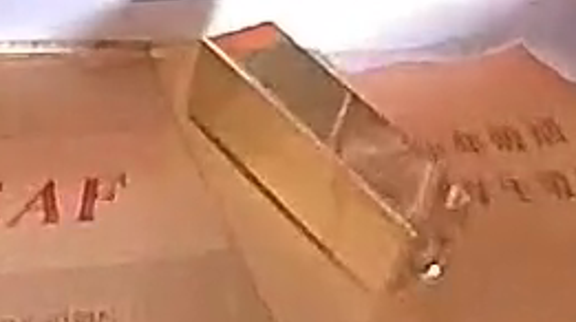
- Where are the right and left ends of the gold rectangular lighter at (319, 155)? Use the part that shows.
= (439, 271) and (197, 41)
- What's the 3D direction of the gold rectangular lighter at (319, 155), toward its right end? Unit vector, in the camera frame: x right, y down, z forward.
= (0.64, 0.61, -0.47)
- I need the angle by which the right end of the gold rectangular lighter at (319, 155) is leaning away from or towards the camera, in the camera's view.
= Towards the camera by 28°.
